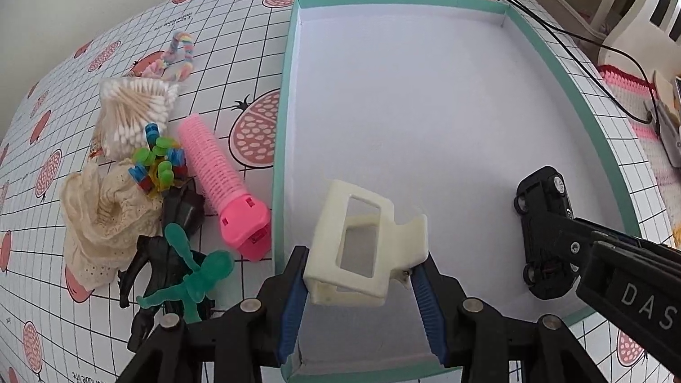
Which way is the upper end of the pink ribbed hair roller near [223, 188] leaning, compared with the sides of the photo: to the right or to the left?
Left

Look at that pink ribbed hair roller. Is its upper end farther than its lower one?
Yes

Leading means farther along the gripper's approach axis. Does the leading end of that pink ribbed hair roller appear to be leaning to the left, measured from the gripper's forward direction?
Yes

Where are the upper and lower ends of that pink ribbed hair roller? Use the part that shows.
[187, 116] and [265, 256]

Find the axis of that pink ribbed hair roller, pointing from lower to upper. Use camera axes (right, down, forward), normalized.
(-0.62, -0.68, 0.39)

